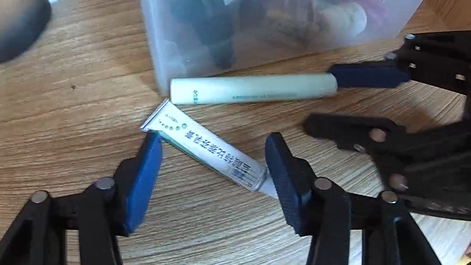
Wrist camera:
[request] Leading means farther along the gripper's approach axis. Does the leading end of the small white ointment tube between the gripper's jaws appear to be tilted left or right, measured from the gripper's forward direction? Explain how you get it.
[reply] Ends: left x=151, y=110; right x=281, y=192
Axis, right to left (right, down, forward): (-0.85, -0.53, 0.03)
Fingers: (-0.09, -0.47, 0.88)
Result: left
